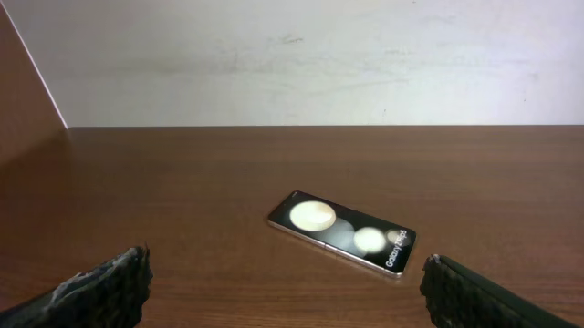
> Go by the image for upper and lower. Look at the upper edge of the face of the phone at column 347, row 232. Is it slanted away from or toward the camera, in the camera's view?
away
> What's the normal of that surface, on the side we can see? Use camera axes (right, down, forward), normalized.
[-0.04, -0.86, -0.50]
